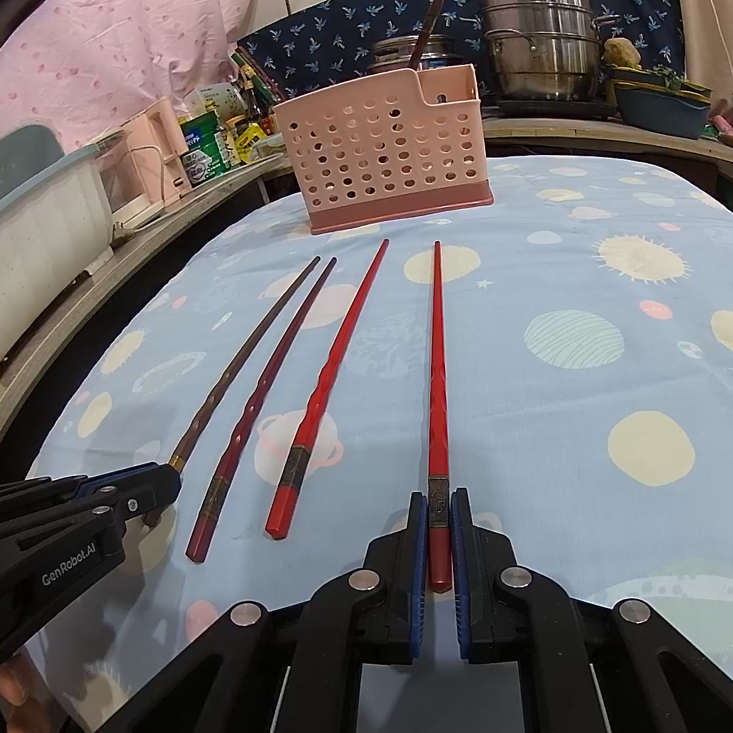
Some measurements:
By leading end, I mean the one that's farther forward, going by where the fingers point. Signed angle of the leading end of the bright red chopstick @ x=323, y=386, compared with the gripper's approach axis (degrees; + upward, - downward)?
34

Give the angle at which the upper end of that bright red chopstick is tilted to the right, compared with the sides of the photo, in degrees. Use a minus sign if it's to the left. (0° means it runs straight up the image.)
21

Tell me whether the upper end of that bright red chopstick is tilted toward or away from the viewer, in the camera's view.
away

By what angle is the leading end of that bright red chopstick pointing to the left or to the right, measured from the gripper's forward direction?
5° right

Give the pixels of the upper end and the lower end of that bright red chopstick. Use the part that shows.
x=387, y=239 and x=273, y=538

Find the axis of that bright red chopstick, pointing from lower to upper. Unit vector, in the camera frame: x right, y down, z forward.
[0.20, -0.67, 0.71]

